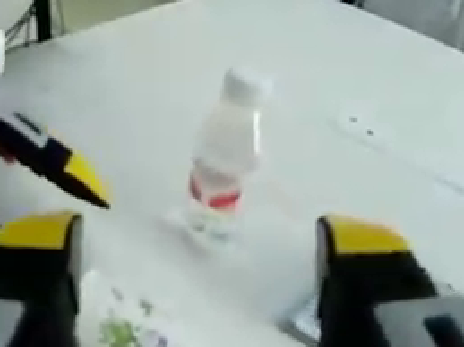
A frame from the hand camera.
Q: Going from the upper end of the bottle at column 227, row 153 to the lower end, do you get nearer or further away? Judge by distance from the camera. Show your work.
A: Ends: lower column 203, row 234; upper column 248, row 70
Axis, upper to lower (right, down, forward): [-0.23, 0.80, 0.55]
Result: Further away
